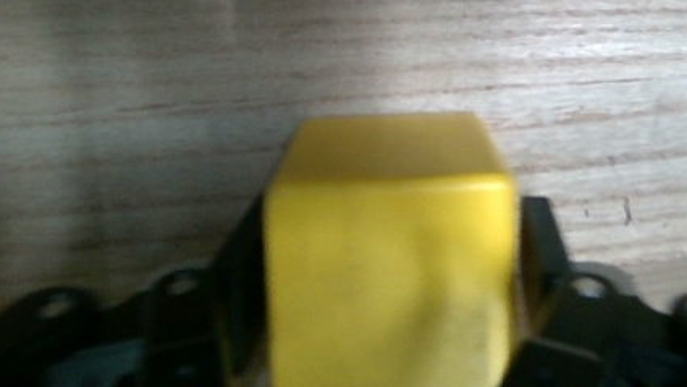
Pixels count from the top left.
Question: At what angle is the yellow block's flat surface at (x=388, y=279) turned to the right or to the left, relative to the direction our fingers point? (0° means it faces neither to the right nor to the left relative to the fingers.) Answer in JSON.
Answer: {"direction": "right", "degrees": 4}

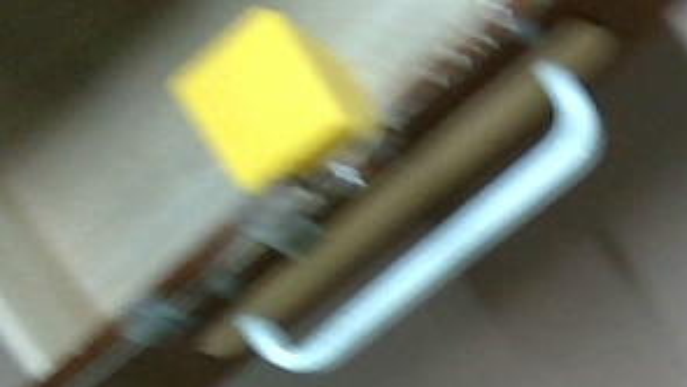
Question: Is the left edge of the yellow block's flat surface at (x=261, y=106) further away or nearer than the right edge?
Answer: Further away.

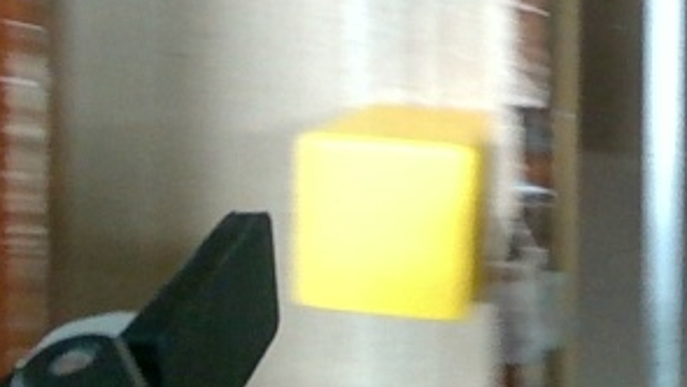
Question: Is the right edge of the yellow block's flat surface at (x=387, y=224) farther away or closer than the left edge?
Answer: Closer.

